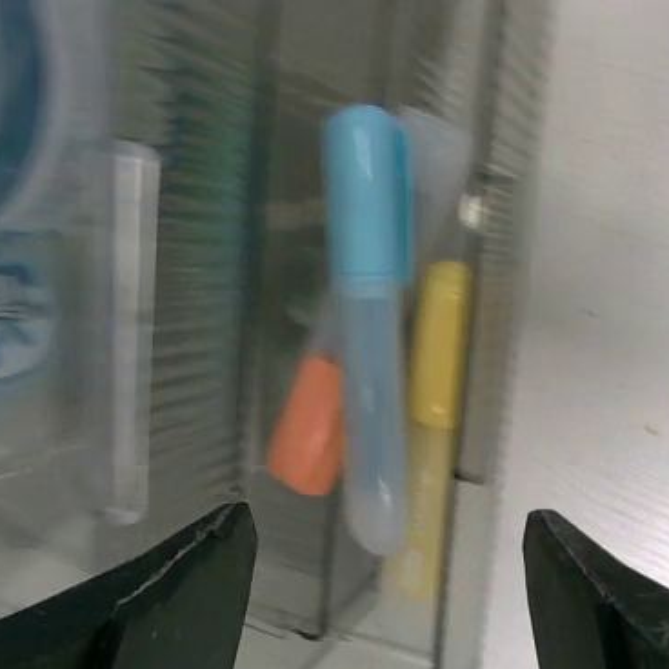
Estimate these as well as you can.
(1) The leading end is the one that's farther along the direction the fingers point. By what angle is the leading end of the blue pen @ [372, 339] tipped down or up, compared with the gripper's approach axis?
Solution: 57 deg up
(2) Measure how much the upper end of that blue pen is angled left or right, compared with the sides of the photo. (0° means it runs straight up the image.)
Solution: 1 deg left
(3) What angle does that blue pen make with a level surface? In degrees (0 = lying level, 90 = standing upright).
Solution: 3 deg
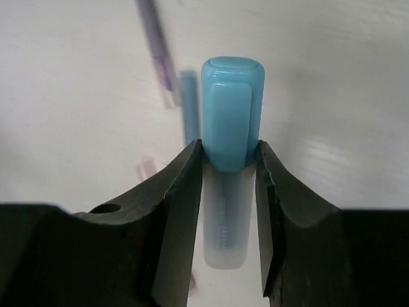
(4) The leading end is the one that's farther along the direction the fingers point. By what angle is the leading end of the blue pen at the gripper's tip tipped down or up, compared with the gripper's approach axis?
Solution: 64 deg up
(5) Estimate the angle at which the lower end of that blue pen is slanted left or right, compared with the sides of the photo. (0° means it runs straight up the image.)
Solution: 3 deg left
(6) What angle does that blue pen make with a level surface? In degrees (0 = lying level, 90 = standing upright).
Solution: 11 deg
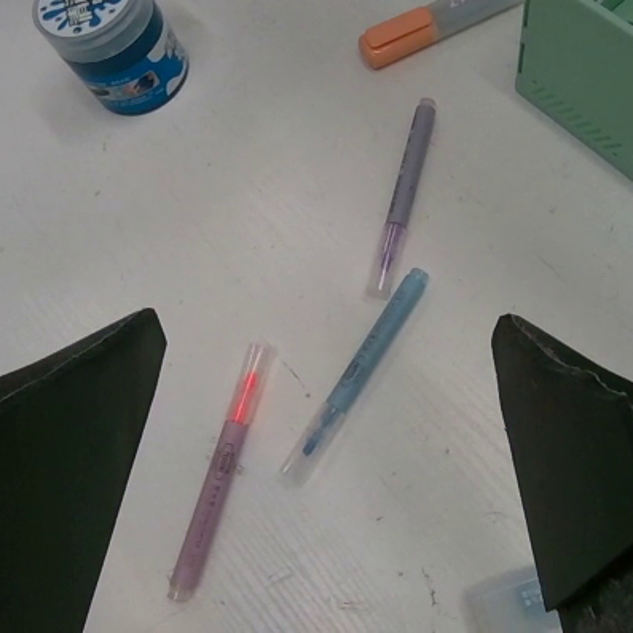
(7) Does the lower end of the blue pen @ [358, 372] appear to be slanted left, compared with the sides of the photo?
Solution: yes
